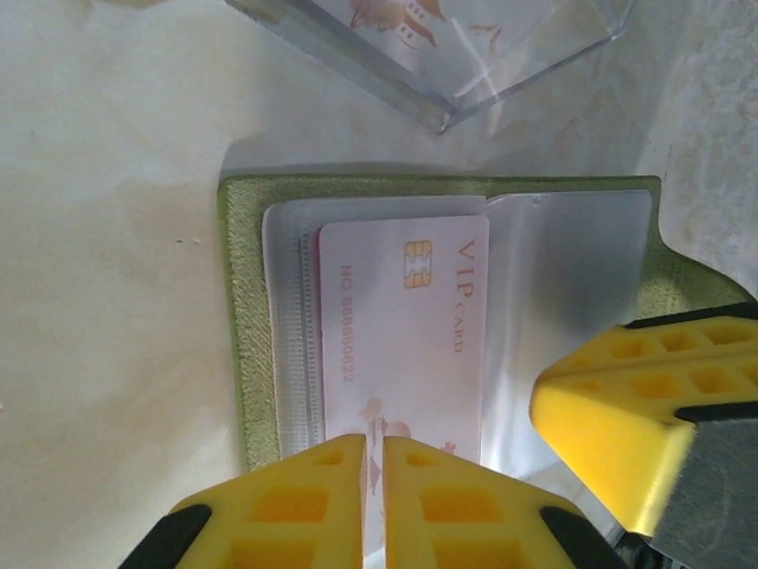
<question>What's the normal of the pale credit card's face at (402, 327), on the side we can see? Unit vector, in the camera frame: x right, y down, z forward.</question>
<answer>(0.59, 0.15, -0.80)</answer>
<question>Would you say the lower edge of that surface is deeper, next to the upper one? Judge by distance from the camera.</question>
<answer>yes</answer>
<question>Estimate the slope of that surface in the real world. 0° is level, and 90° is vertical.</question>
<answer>6°</answer>
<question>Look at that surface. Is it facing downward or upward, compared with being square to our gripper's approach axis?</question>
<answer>upward</answer>
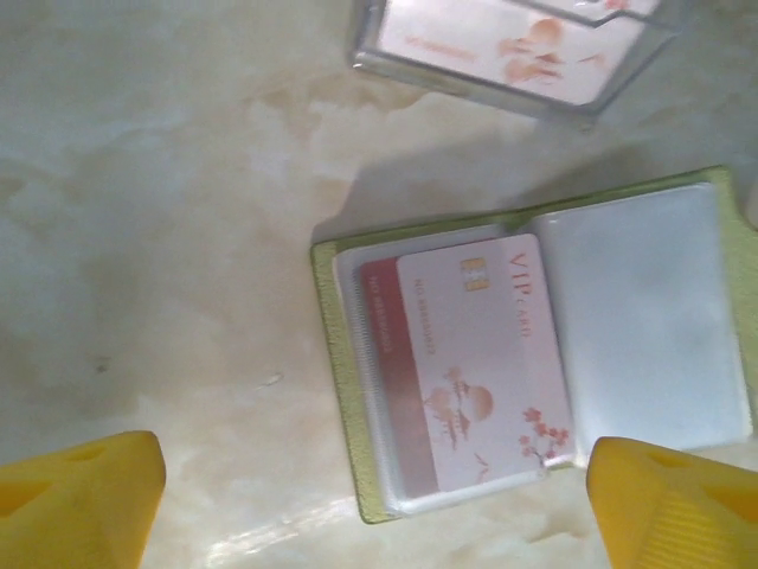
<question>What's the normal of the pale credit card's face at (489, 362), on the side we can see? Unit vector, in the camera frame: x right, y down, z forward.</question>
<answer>(0.20, -0.05, -0.98)</answer>
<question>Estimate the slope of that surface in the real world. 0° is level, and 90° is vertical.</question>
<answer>1°</answer>
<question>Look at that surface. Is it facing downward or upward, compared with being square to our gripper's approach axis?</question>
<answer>upward</answer>
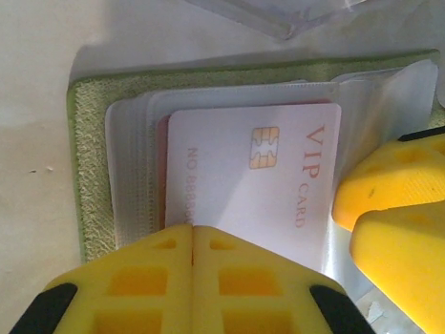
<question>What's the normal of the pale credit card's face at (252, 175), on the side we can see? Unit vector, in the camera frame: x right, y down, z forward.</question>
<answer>(0.50, 0.35, -0.79)</answer>
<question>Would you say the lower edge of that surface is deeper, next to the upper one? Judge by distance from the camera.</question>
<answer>yes</answer>
